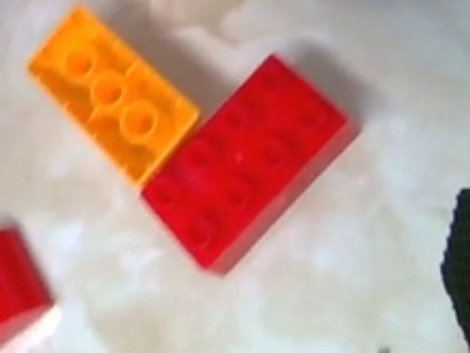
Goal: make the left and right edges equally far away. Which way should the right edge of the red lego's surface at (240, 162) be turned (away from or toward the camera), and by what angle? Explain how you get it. Normal (right, down, forward): (-0.25, -0.12, -0.96)
Result: Turn it 14 degrees away from the camera
